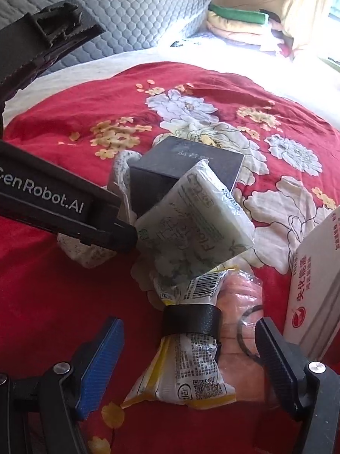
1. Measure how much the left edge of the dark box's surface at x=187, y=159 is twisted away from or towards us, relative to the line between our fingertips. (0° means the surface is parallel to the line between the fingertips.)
7 degrees towards
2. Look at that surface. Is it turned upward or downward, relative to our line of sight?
up
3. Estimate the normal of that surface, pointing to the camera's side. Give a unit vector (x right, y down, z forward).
(0.06, -0.72, -0.69)
